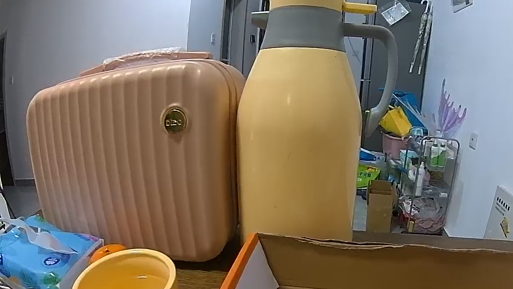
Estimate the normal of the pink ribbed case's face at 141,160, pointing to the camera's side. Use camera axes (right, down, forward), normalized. x=-0.18, y=0.21, z=-0.96
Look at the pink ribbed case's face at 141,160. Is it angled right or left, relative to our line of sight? left
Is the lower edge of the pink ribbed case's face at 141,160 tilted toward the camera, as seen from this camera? no
